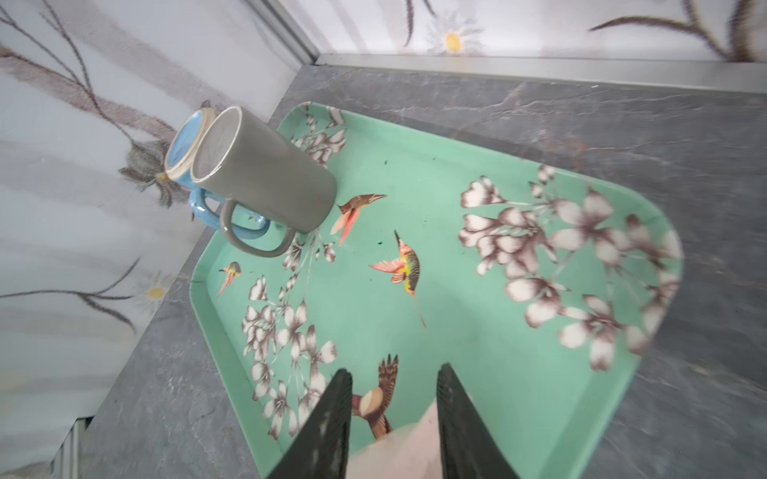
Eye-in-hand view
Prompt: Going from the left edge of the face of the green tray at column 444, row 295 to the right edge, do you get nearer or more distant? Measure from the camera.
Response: nearer

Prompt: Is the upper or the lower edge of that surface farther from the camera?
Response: upper

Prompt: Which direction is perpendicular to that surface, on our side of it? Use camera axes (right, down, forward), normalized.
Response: x=-0.53, y=-0.31, z=-0.79

